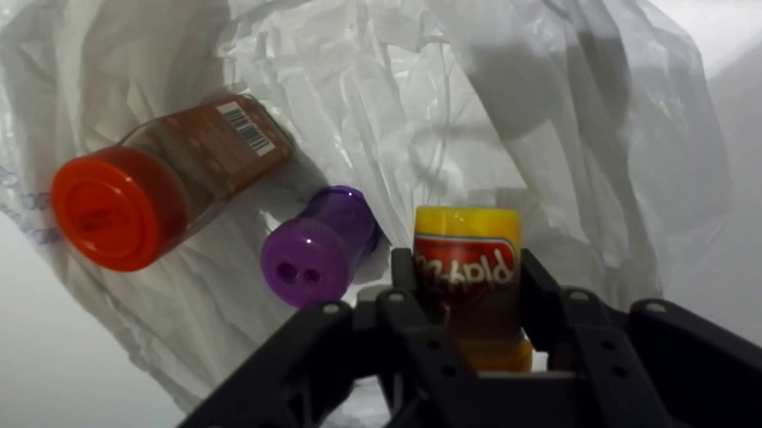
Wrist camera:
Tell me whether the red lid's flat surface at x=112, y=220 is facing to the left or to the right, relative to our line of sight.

To the left.

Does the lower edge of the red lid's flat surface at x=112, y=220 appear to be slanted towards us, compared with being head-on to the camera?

No.

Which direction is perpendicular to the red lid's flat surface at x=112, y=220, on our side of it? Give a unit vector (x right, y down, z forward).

[-0.17, 0.36, -0.92]

